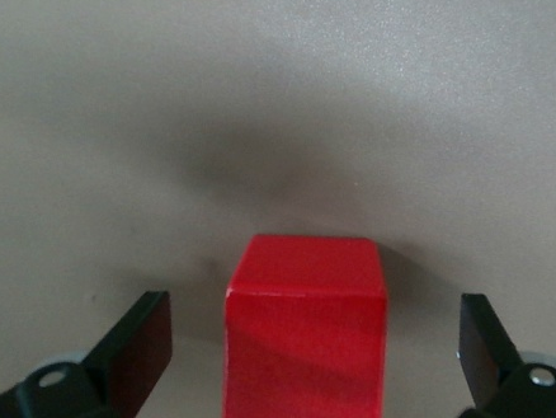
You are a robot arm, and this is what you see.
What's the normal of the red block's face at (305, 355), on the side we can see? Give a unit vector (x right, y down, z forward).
x=-0.10, y=0.26, z=-0.96

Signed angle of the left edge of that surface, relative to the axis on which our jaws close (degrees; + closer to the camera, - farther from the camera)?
2

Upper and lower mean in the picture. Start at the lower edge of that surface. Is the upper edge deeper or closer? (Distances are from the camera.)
closer

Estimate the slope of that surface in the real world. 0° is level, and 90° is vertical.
1 deg

